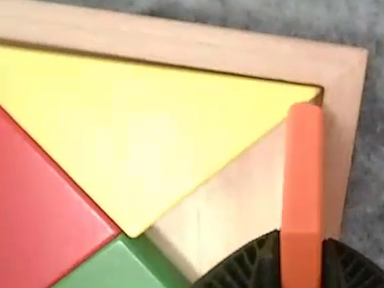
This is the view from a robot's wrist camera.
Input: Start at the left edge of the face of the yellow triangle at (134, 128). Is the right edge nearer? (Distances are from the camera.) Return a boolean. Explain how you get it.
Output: Normal (right, down, forward): x=-0.30, y=0.25, z=-0.92
Result: True
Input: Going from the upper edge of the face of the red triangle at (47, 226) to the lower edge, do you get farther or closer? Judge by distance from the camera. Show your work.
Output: Normal (right, down, forward): x=-0.30, y=0.22, z=-0.93
Result: Farther.
